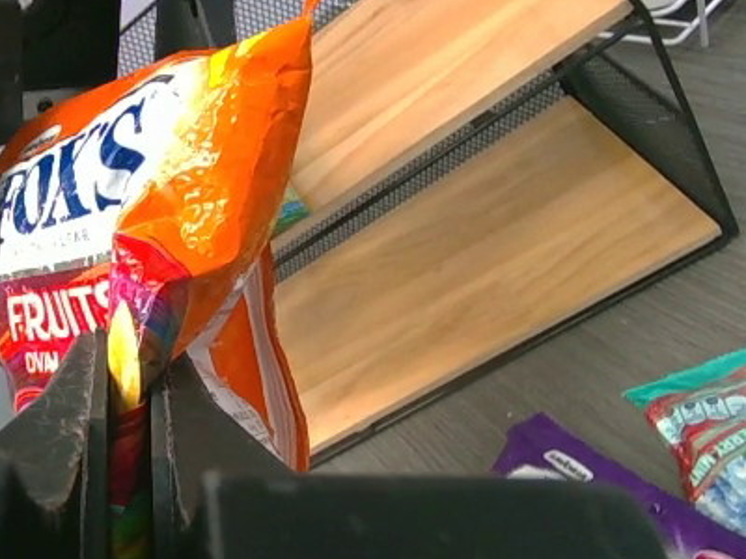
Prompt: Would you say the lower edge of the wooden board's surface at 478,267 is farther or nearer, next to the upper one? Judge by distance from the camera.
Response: Nearer.

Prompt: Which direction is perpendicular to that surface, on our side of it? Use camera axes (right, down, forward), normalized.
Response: [-0.47, -0.54, -0.70]

